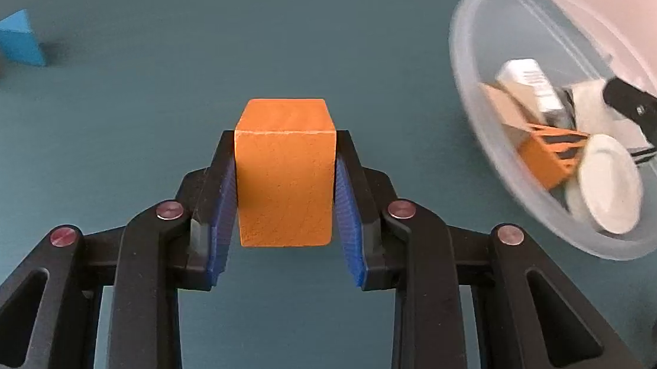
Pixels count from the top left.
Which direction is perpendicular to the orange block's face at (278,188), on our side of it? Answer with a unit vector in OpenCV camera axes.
(0.09, 0.46, -0.88)
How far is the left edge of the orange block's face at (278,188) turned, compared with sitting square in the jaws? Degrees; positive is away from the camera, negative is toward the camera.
2
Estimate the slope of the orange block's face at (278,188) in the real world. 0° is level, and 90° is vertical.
49°
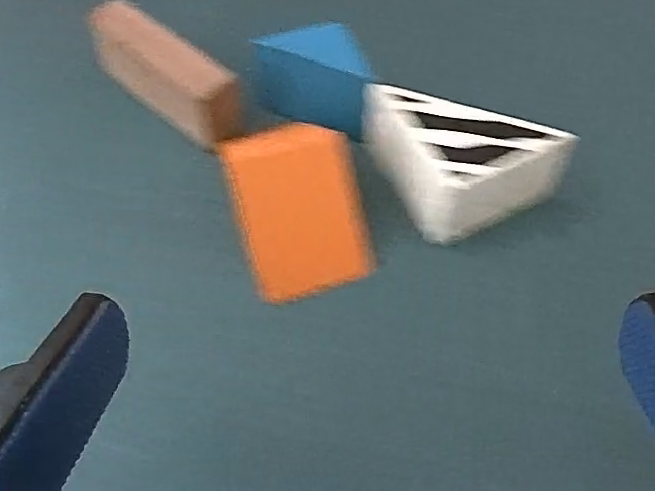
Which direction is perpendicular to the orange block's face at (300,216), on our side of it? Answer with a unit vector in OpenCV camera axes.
(0.22, 0.27, -0.94)
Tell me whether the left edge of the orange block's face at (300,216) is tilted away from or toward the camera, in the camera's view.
Toward
